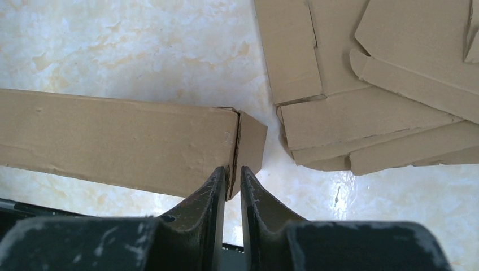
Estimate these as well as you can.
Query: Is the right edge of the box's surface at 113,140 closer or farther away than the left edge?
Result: closer
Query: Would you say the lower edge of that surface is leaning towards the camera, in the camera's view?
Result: yes
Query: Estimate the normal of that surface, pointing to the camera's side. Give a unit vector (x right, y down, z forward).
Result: [-0.16, -0.23, -0.96]
